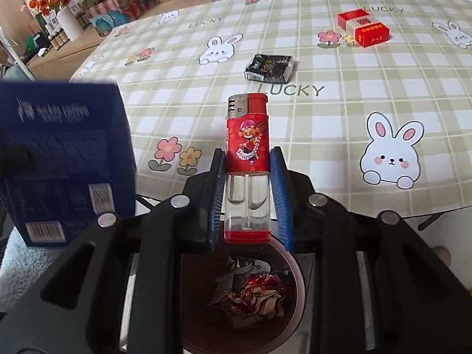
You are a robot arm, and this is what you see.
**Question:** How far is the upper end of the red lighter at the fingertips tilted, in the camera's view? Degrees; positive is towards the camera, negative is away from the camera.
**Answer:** -9

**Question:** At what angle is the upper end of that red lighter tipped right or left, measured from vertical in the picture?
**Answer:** 1° right

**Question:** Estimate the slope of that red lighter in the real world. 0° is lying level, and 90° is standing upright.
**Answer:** 19°

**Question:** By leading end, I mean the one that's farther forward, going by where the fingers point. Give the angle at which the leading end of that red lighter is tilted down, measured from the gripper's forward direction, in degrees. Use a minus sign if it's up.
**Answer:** -50

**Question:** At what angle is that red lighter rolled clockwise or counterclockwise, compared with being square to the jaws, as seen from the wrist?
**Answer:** 1° clockwise

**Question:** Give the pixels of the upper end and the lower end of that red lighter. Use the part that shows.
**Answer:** 248,93 and 246,243

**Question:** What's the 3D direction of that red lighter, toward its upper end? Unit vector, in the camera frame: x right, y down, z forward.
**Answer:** [0.02, -0.99, 0.10]

